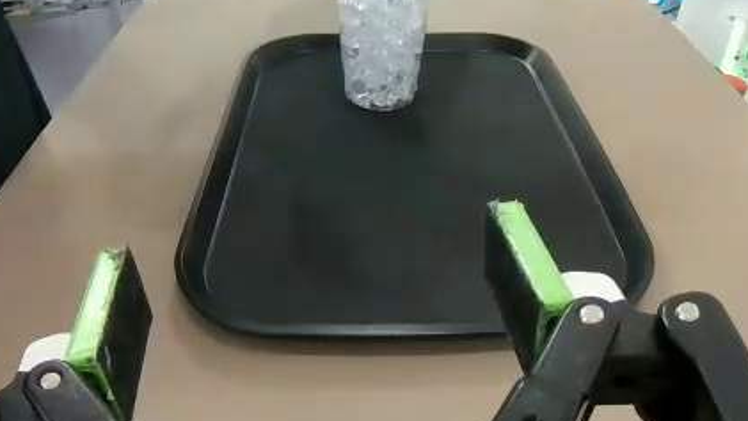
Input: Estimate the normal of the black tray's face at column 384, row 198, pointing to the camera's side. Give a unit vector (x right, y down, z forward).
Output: [0.01, -0.76, -0.65]
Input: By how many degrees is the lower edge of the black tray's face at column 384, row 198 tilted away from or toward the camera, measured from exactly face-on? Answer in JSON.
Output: {"direction": "toward", "degrees": 51}
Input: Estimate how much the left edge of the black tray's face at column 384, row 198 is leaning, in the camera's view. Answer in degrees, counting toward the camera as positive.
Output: 2
